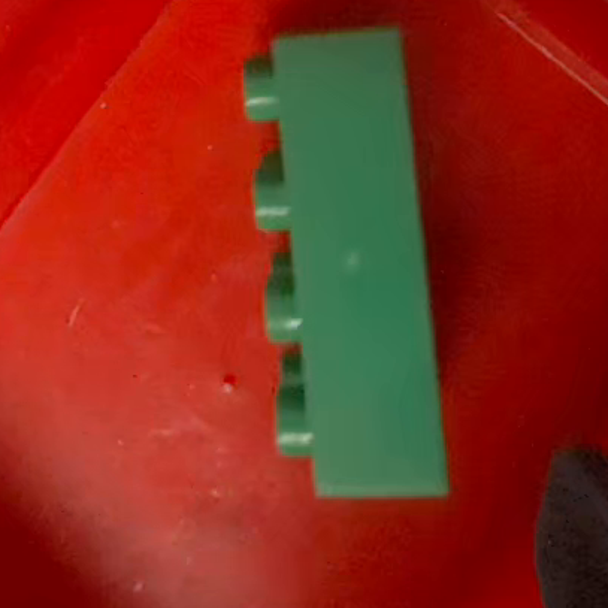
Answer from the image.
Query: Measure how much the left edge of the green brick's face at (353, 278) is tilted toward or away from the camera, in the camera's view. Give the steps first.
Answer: Normal (right, down, forward): (0.00, 0.20, -0.98)
Result: Toward by 3°
